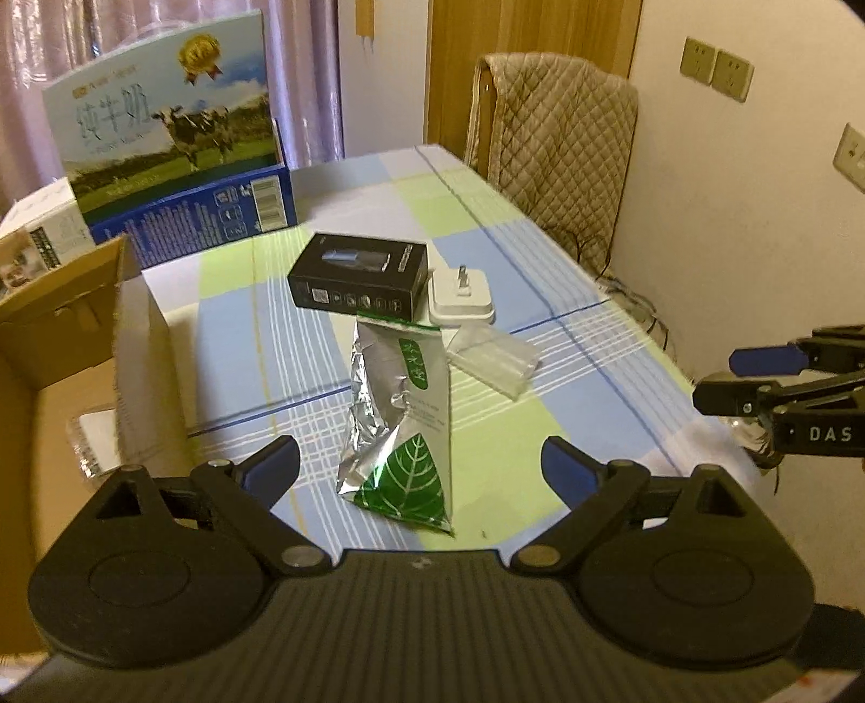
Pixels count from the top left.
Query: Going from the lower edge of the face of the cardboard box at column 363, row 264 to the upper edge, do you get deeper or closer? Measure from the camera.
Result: deeper
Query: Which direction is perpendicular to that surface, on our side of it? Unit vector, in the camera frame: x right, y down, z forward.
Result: [0.06, -0.63, -0.78]
